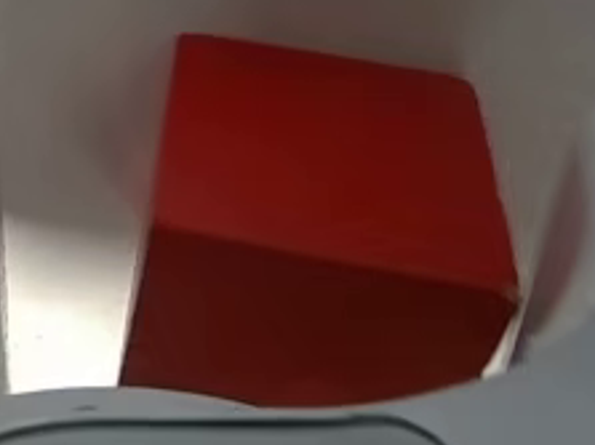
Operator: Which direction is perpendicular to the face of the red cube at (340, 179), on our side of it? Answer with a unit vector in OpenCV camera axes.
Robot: [0.25, -0.71, -0.66]
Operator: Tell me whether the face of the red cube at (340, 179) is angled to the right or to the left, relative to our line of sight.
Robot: right
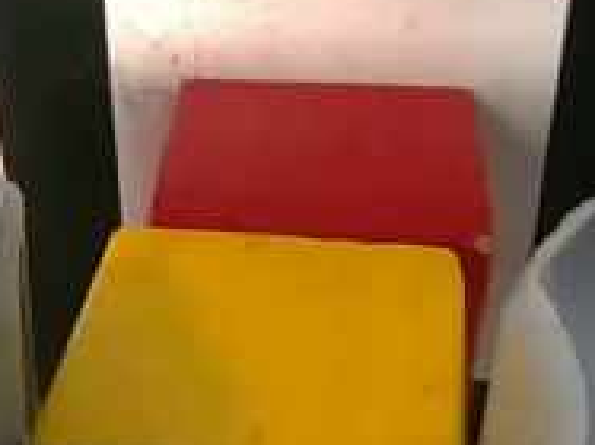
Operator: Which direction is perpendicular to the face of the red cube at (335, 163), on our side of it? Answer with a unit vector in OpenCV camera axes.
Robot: [0.03, -0.84, -0.54]
